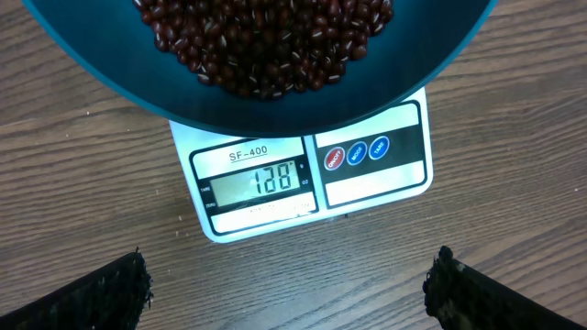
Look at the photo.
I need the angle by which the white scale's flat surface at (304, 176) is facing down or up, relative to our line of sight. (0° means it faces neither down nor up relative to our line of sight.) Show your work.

Normal (right, down, forward): x=0.10, y=0.23, z=-0.97
Result: Down by 15°.

